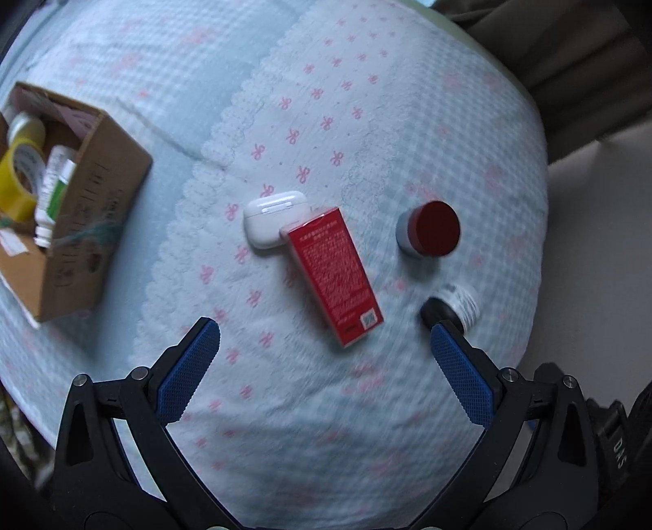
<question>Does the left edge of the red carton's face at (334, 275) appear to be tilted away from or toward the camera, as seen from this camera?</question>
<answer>toward the camera</answer>
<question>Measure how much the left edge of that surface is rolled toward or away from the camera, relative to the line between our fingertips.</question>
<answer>toward the camera by 17°</answer>
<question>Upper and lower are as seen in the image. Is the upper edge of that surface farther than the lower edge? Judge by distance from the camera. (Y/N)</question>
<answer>N</answer>
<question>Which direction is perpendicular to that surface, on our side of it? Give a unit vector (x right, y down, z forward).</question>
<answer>x=0.30, y=0.18, z=-0.94</answer>
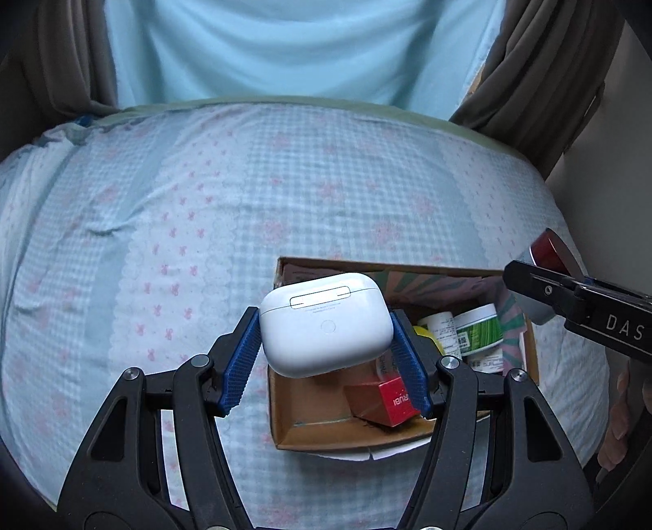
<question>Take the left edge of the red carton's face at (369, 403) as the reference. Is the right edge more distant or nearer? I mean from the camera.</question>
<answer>nearer</answer>
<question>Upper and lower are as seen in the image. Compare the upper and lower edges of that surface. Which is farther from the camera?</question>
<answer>the lower edge</answer>
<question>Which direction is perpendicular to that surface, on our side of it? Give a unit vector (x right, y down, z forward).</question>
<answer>x=-0.93, y=0.17, z=-0.32</answer>
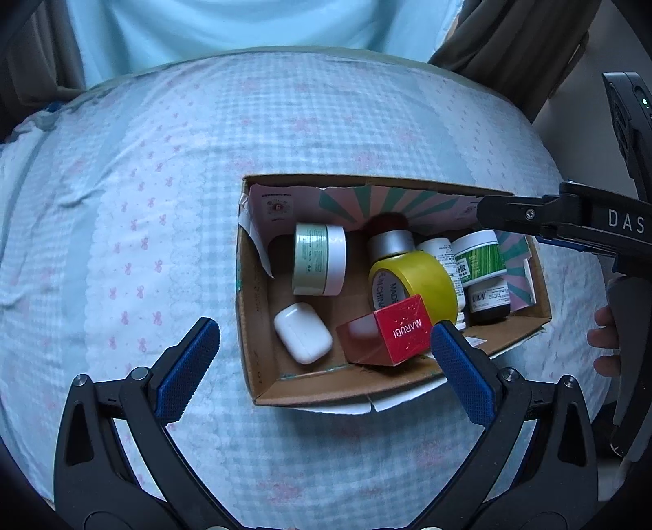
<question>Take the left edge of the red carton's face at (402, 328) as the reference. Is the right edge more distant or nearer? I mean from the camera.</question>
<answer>more distant</answer>
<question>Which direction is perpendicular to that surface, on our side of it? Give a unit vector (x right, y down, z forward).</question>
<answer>x=0.21, y=-0.30, z=-0.93</answer>
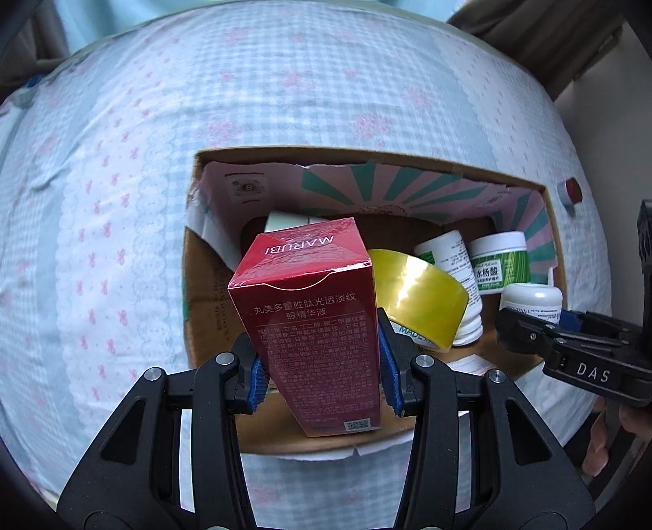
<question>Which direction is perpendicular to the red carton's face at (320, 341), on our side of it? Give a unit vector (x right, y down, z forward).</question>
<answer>x=0.04, y=0.43, z=-0.90</answer>
